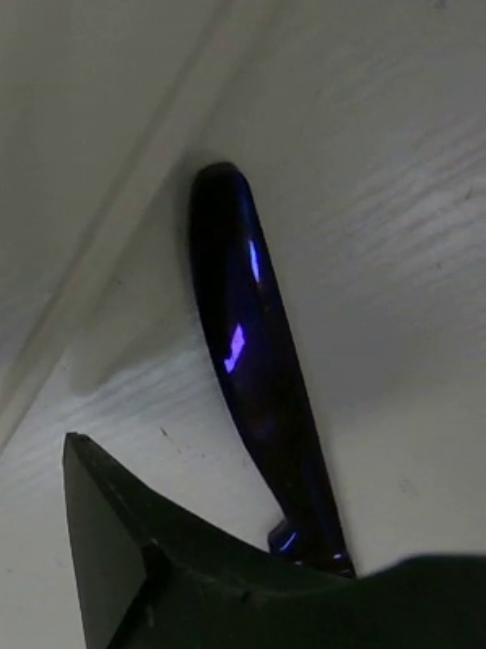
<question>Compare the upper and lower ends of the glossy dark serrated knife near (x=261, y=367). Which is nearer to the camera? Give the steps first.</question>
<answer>Ends: upper (x=200, y=169); lower (x=324, y=579)
Axis, lower to upper (right, down, forward): [-0.24, -0.82, -0.52]
Result: upper</answer>
